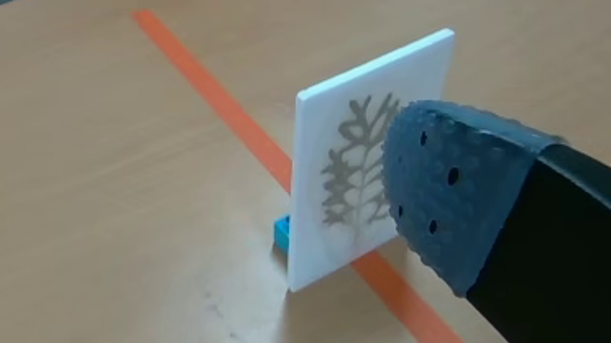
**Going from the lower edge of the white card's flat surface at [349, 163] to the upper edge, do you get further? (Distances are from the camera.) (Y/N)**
N

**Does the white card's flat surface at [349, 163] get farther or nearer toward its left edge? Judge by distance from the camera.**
nearer

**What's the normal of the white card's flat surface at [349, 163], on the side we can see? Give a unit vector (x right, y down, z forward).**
(0.62, 0.57, -0.54)

